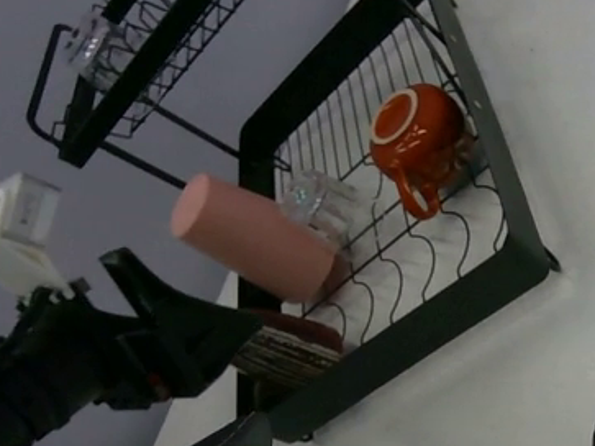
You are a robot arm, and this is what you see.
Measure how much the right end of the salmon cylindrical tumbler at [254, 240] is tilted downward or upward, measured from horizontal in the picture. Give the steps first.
Ends: right [324, 283]; left [180, 195]
Result: 31° down
